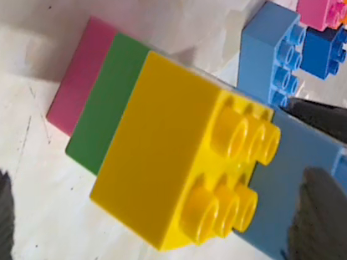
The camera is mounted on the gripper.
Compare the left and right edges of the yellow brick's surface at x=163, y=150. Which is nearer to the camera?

The right edge

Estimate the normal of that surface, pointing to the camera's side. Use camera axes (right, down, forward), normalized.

x=-0.39, y=-0.02, z=-0.92

